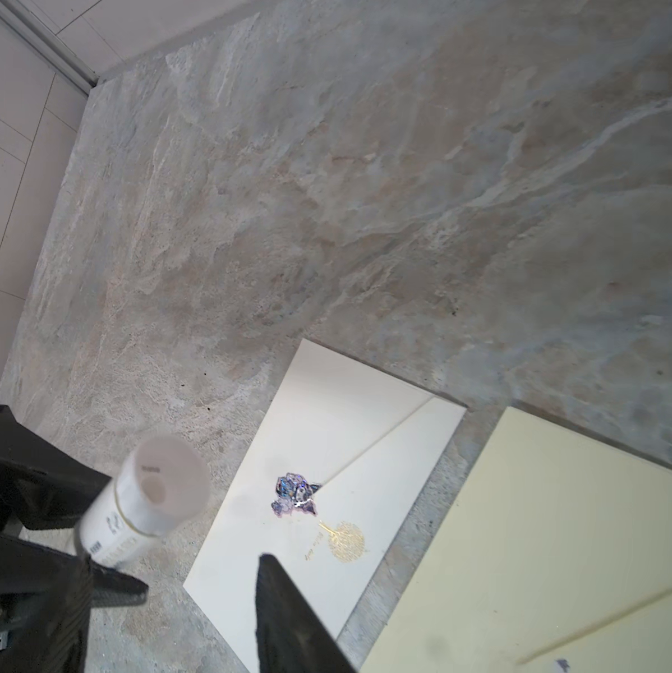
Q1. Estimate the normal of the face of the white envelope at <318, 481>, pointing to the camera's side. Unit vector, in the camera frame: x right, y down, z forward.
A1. [-0.32, -0.25, -0.92]

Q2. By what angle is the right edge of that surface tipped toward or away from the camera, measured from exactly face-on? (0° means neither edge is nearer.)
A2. Toward by 21°

